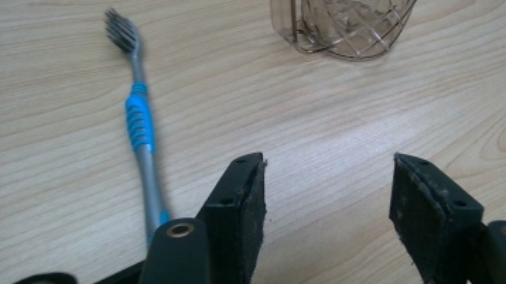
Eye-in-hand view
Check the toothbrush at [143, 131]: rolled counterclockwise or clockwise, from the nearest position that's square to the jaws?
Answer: counterclockwise
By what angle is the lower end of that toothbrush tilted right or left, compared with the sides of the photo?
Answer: right by 7°
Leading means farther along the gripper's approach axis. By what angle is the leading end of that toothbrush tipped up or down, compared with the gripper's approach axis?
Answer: up by 42°
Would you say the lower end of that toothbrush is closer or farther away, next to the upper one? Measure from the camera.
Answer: closer
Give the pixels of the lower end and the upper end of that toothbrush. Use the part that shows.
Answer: [157, 243] and [128, 10]
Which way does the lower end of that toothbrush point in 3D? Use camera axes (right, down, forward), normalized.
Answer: x=0.26, y=0.78, z=-0.57
